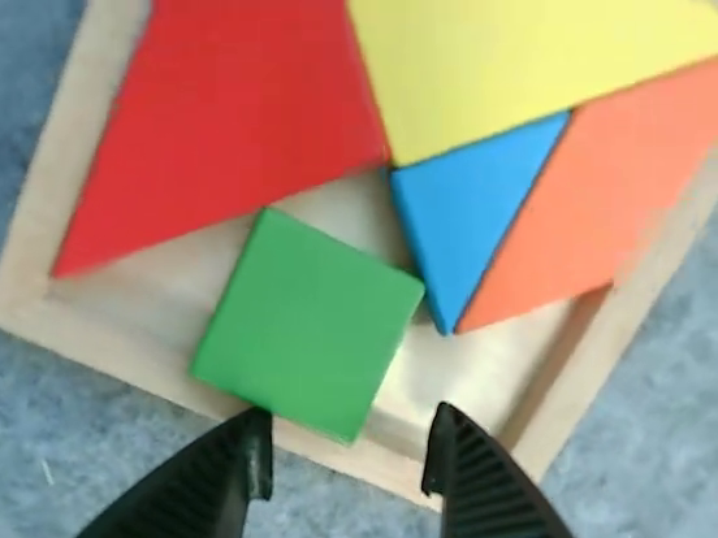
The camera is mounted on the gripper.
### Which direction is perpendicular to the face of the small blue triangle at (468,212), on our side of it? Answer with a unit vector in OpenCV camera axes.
[0.11, 0.18, -0.98]

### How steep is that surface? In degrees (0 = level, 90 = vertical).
1 degree

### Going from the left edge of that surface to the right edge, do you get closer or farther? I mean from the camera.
farther

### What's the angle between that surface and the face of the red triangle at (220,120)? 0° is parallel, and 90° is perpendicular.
2 degrees

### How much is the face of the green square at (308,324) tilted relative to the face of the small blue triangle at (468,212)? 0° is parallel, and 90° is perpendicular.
4 degrees

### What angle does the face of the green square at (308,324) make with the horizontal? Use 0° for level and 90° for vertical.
3 degrees

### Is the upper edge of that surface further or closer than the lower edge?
closer

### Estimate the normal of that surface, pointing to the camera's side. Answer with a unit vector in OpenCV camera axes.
[0.06, 0.13, -0.99]

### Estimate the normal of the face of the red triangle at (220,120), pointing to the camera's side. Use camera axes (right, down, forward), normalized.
[0.07, 0.18, -0.98]

